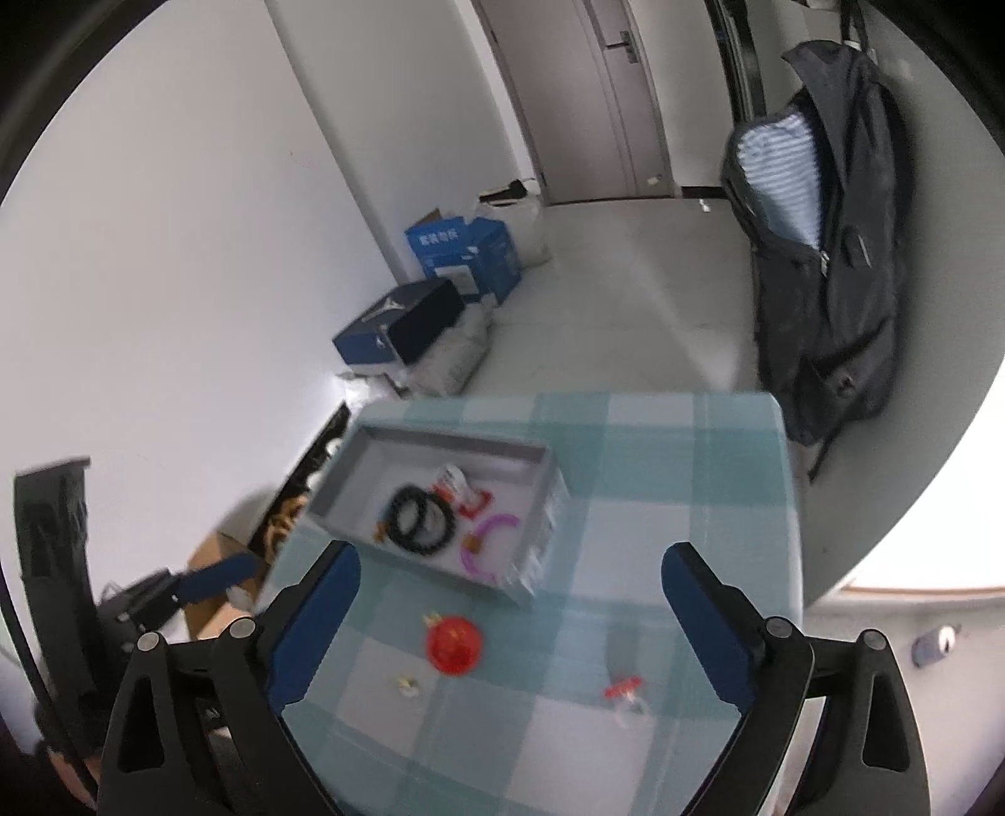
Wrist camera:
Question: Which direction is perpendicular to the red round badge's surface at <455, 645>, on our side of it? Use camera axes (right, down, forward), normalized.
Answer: (-0.33, -0.65, -0.68)

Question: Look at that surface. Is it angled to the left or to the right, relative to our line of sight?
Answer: Left.

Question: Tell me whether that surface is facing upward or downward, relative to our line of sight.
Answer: Up.

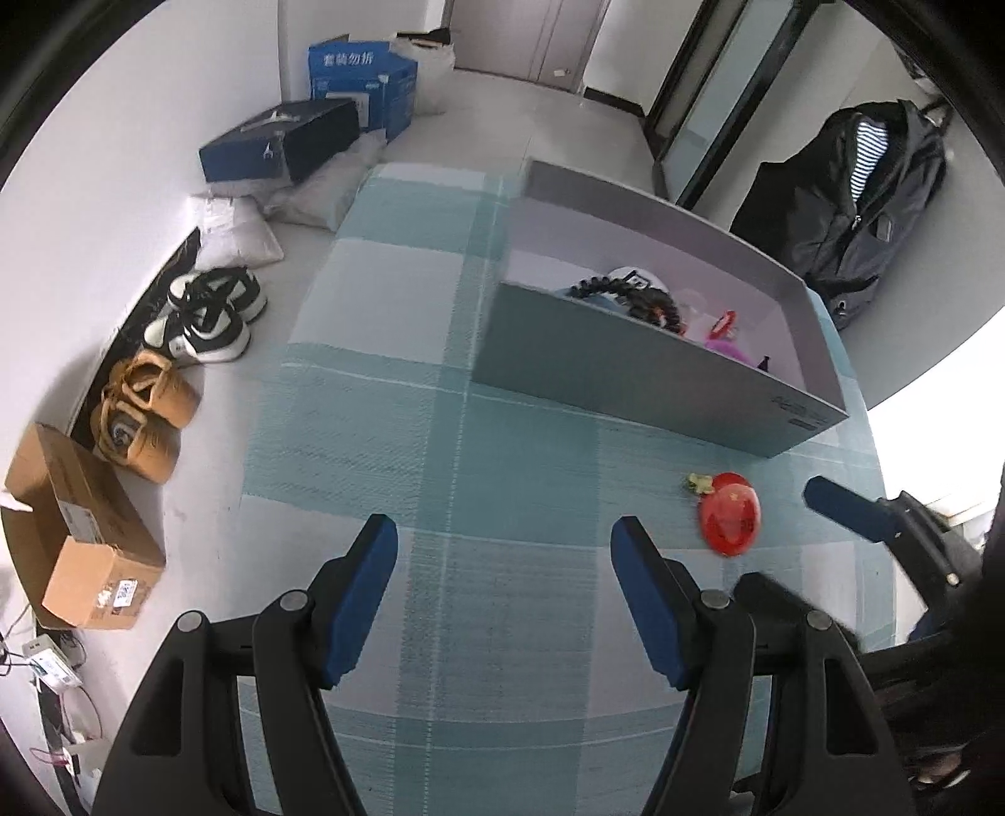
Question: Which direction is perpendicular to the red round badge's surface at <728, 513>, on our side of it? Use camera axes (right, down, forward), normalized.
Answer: (0.15, -0.39, -0.91)

